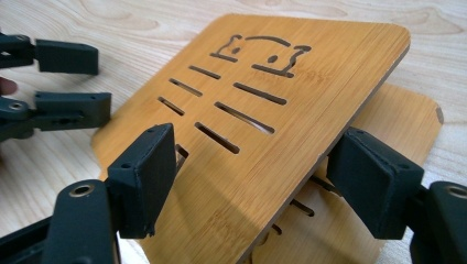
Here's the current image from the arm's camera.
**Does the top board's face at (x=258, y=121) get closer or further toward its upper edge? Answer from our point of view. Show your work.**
Normal (right, down, forward): [-0.38, -0.54, -0.75]
Result: further

